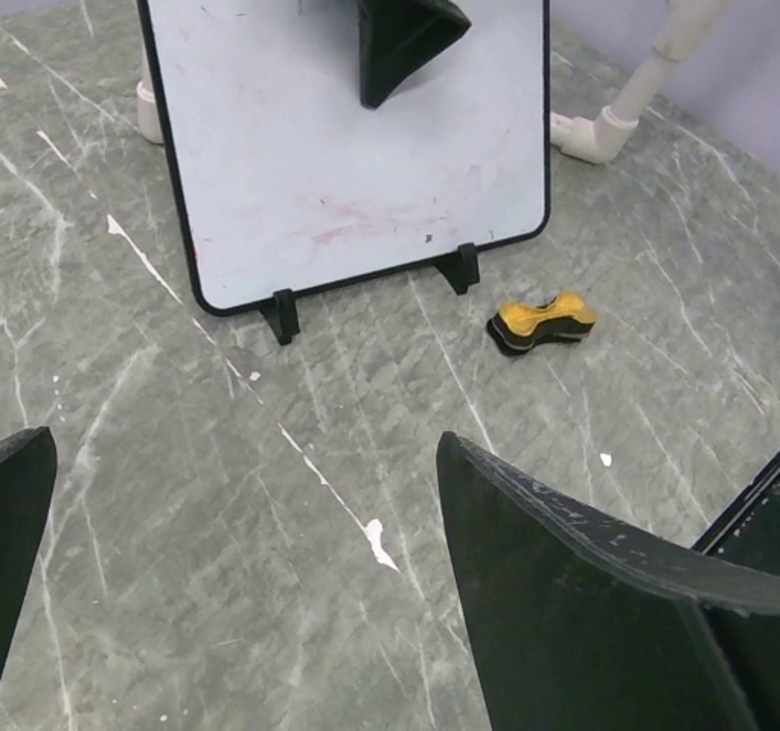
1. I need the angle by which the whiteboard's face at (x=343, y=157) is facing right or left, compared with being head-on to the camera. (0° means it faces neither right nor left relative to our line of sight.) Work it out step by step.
Normal (right, down, forward): [0.54, 0.26, -0.80]
Result: 29 deg right
